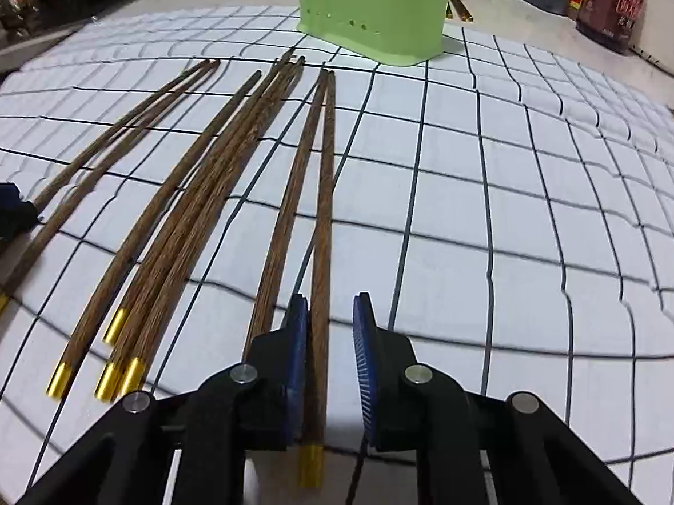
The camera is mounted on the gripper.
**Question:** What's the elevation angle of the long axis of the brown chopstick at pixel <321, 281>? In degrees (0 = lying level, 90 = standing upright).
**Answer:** 1 degree

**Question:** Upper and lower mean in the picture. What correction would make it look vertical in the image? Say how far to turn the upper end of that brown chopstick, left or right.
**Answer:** Turn it left by 3 degrees

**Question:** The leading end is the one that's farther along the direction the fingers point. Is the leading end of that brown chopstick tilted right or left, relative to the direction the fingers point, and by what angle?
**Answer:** Right by 2 degrees

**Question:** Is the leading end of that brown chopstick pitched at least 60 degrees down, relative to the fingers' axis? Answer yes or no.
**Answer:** No

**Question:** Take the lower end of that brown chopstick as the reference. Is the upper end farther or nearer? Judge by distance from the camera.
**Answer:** Farther

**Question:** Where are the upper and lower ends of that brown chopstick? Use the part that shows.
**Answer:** <332, 71> and <311, 488>

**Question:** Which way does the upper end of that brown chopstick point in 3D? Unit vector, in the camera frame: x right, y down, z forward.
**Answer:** (0.02, -0.83, 0.56)

